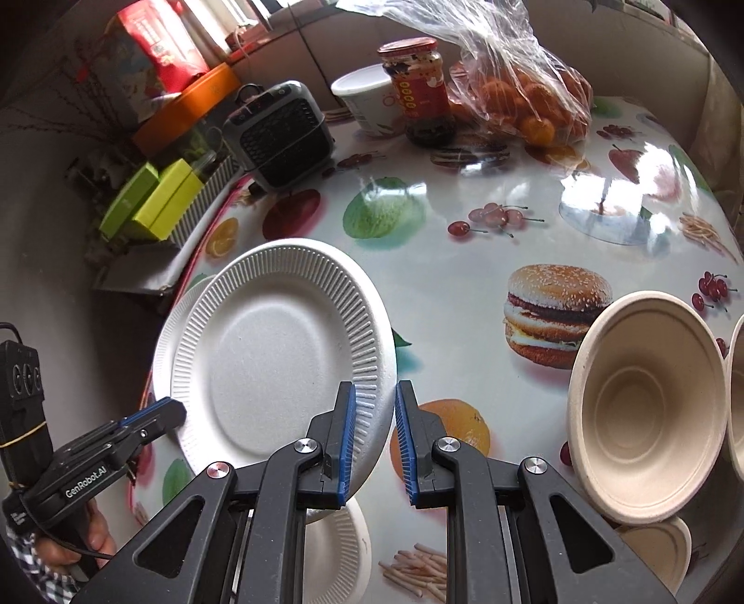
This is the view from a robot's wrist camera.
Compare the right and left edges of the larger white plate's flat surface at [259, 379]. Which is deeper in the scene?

left

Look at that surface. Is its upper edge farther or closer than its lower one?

farther

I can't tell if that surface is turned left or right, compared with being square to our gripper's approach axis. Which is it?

left

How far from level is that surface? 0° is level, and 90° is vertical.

7°

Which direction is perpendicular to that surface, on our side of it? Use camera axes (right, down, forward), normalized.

[-0.32, -0.35, -0.88]

